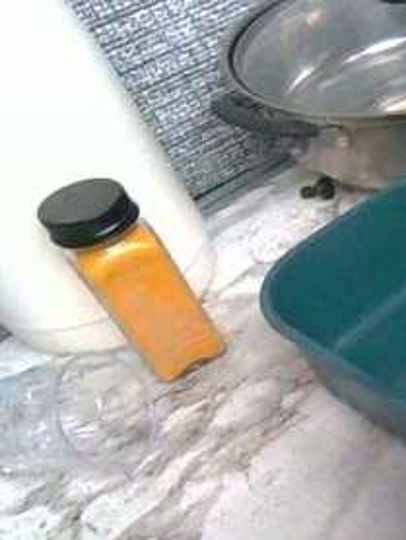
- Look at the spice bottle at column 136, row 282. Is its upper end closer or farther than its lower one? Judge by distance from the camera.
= closer
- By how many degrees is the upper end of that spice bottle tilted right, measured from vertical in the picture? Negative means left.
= -35
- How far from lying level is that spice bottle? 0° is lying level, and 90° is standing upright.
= 84 degrees
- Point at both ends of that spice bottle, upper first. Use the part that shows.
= column 67, row 186 and column 196, row 368
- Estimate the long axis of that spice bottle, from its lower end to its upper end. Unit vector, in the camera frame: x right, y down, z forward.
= [-0.42, -0.80, -0.43]
